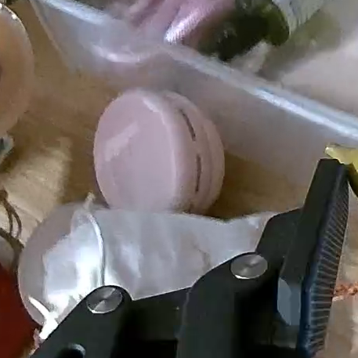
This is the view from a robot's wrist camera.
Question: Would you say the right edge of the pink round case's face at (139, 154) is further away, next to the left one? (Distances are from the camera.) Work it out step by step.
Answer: Normal (right, down, forward): (-0.65, 0.09, -0.76)
Result: No

